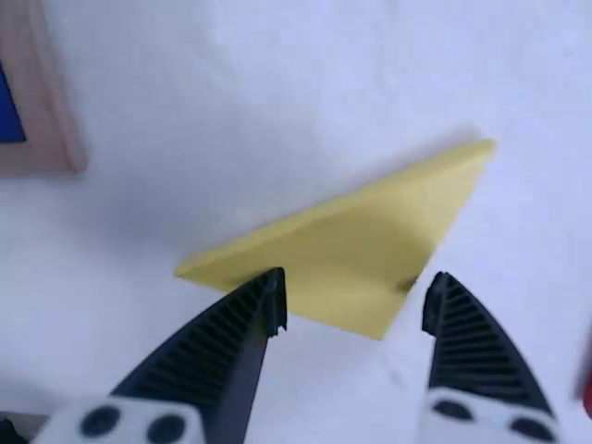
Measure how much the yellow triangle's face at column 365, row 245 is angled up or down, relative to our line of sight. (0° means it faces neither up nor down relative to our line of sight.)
32 degrees down

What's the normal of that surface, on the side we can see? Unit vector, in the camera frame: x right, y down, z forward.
[-0.01, 0.48, -0.88]

